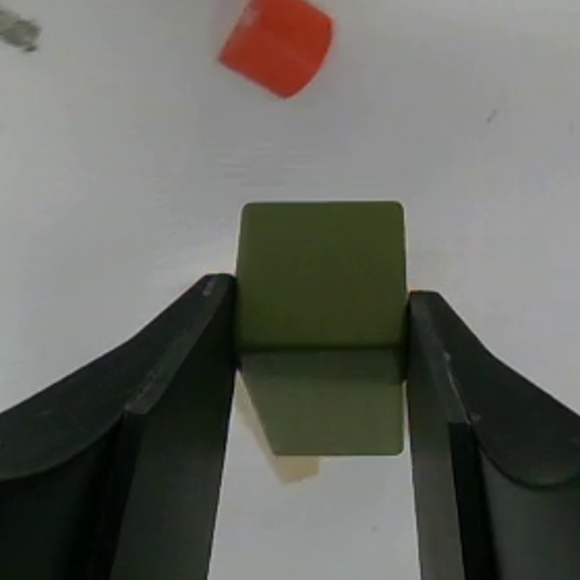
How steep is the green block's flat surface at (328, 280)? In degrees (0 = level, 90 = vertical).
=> 57°
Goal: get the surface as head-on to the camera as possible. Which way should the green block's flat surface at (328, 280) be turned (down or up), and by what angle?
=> turn it down by 27°
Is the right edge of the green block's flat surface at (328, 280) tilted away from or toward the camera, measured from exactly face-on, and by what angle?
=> toward by 4°
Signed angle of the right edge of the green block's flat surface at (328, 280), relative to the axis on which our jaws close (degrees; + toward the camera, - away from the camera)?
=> 2
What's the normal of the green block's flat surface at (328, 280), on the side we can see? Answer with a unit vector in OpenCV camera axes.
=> (-0.10, -0.45, -0.89)
